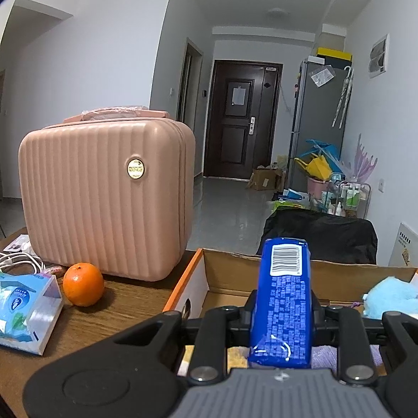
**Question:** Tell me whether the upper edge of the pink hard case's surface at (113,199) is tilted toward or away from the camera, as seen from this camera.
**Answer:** toward

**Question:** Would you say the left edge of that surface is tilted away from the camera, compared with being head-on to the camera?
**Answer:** yes

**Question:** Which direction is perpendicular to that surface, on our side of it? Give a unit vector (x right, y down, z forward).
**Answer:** [-0.18, 0.30, -0.94]

